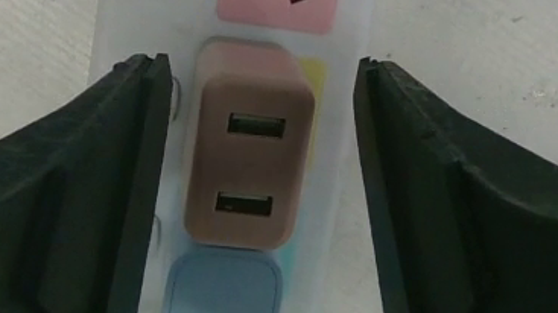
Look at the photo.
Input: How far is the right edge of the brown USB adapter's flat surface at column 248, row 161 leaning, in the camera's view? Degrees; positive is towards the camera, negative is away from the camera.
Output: -4
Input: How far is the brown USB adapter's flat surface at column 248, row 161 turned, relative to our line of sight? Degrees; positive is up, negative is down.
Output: -23
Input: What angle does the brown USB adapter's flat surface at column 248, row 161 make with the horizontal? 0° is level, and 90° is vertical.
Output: 1°
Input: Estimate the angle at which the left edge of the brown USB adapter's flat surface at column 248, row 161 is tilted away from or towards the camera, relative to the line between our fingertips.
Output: towards by 6°
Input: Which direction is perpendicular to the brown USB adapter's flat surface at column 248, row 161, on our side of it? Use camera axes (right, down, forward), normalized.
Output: x=0.11, y=0.38, z=-0.92
